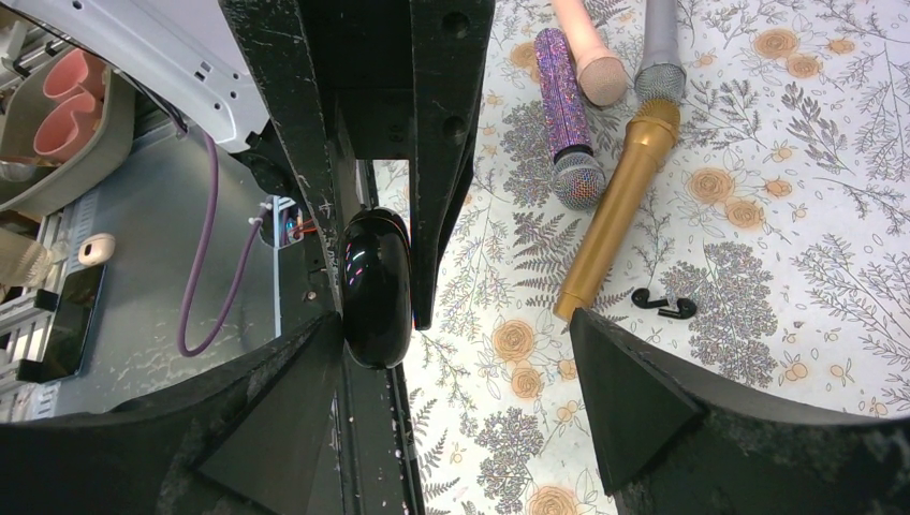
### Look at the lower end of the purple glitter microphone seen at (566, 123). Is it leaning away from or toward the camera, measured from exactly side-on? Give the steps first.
Ends: lower (583, 210); upper (548, 28)
Axis, upper to lower (right, down, forward): [0.02, 0.87, -0.49]
Result: toward

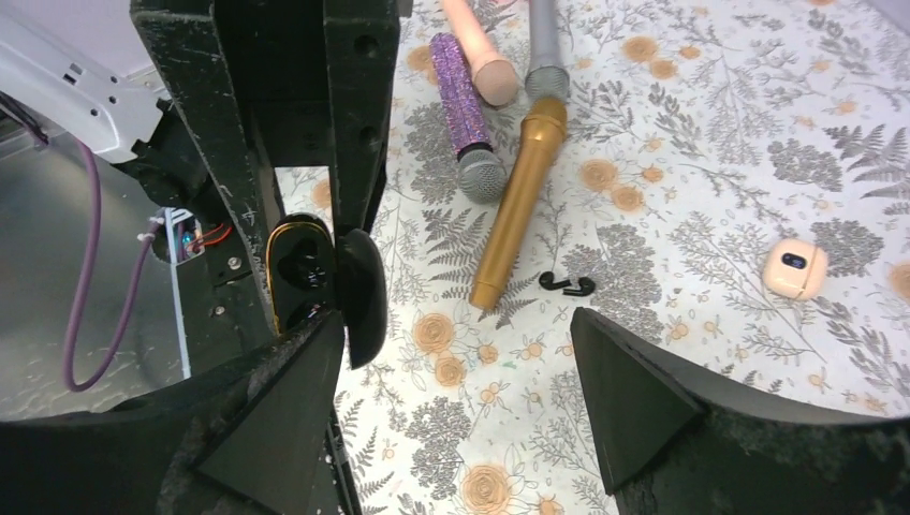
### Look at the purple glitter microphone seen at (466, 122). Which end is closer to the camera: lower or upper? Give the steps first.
Ends: upper (441, 33); lower (489, 203)
Axis, lower to upper (right, down, forward): [-0.19, -0.86, 0.48]
Result: lower

